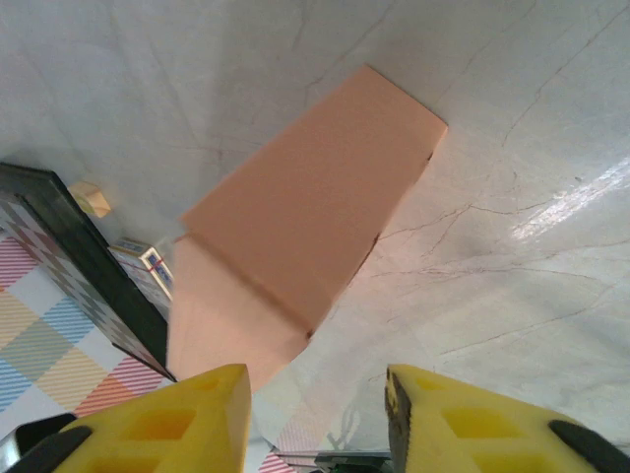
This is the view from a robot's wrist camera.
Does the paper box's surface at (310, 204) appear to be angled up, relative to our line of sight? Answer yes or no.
Yes.

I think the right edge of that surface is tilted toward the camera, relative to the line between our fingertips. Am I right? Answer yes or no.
No.

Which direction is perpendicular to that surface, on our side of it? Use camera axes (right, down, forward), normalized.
(0.32, -0.49, -0.81)

